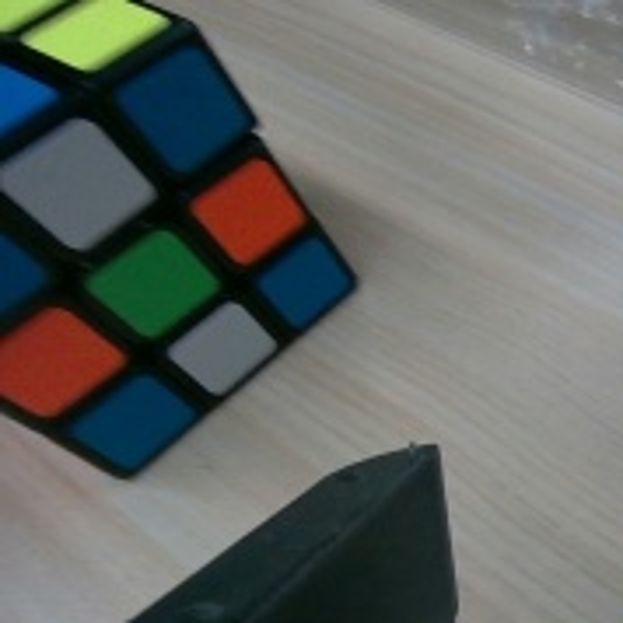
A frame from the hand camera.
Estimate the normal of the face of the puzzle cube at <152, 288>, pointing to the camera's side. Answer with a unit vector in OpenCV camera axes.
[0.57, 0.39, -0.72]
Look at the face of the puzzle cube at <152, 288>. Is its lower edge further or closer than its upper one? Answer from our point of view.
Further
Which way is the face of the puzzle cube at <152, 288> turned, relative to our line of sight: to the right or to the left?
To the right
